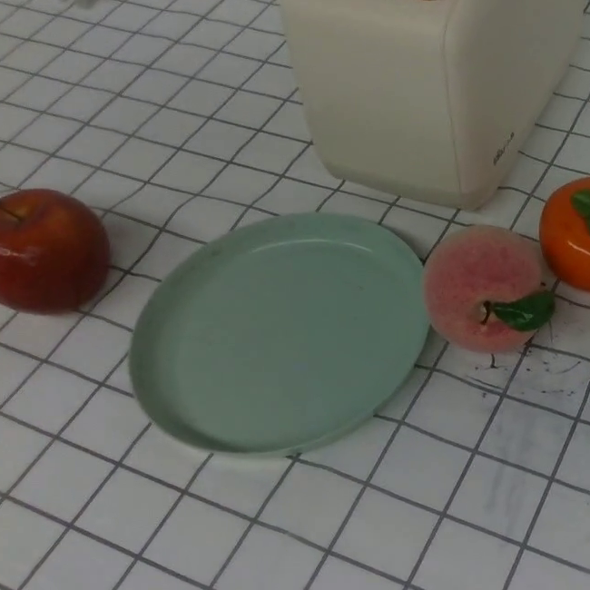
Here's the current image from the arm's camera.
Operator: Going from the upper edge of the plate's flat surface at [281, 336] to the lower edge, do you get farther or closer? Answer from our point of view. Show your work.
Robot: Normal (right, down, forward): x=-0.29, y=-0.59, z=-0.75
Result: closer
